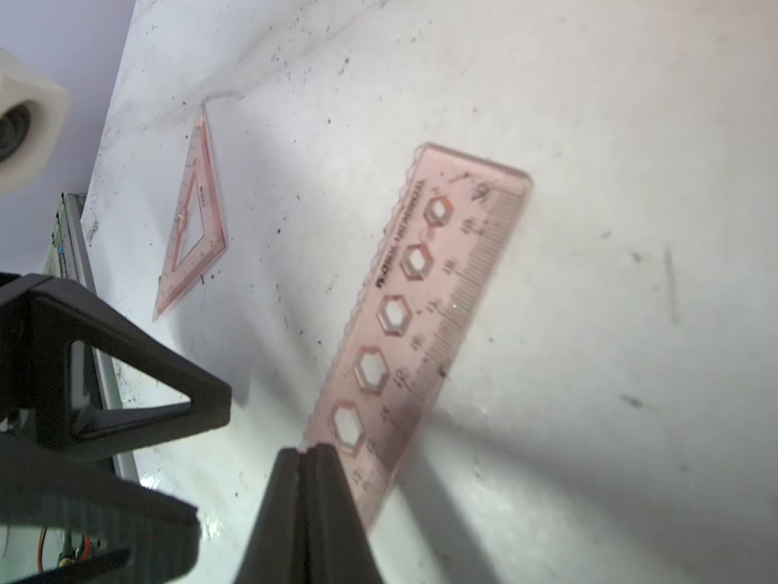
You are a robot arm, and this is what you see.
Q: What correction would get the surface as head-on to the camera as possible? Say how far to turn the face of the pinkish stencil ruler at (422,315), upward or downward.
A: Turn it 1 degree down.
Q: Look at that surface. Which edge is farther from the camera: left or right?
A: Left.
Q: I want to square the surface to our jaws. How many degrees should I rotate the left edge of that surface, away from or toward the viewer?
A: Turn it 49 degrees toward the viewer.
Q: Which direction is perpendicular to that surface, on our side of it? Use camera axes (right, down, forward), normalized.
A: (-0.60, -0.05, -0.80)
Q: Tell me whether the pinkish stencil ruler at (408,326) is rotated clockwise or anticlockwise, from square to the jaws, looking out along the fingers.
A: Clockwise.
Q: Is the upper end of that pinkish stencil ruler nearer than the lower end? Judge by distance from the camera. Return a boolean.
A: True
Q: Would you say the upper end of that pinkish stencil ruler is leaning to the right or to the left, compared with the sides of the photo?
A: Right.
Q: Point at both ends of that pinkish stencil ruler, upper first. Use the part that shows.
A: (480,157) and (332,505)
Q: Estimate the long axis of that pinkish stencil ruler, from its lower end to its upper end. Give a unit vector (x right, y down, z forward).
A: (0.39, -0.89, -0.24)
